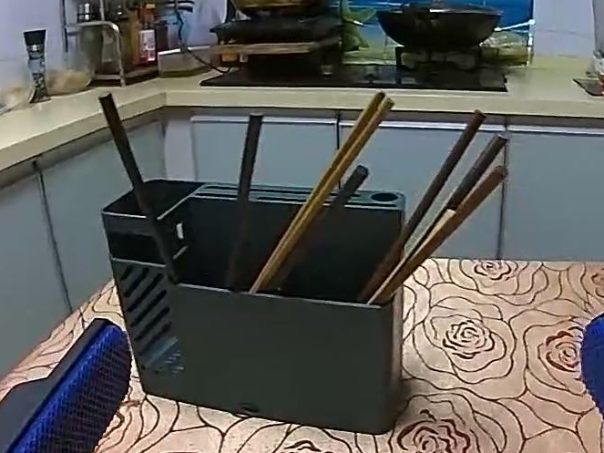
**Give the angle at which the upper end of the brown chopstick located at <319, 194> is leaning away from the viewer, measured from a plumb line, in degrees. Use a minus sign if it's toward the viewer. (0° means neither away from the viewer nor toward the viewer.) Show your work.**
Ends: upper <386, 95>; lower <253, 293>
Axis, lower to upper (right, down, forward): [0.51, -0.76, -0.41]
Up: [-0.05, -0.92, -0.39]
Result: -5

